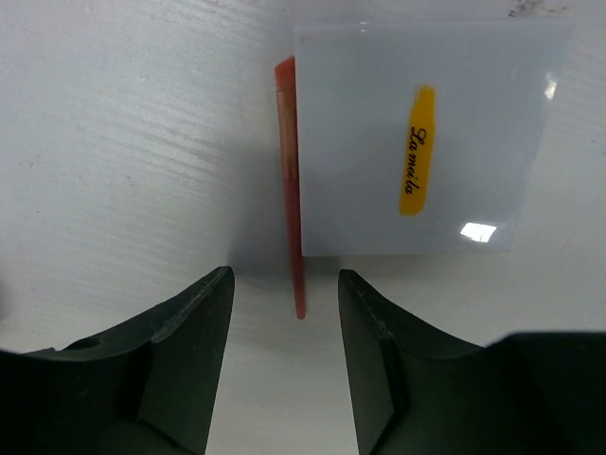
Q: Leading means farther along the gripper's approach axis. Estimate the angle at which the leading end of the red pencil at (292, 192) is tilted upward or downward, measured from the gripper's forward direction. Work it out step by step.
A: Ends: upper (282, 56); lower (300, 319)
Axis, lower to upper (right, down, forward): x=-0.05, y=-0.84, z=-0.54
Fingers: x=0.00, y=-0.76, z=0.65
Result: 73° upward
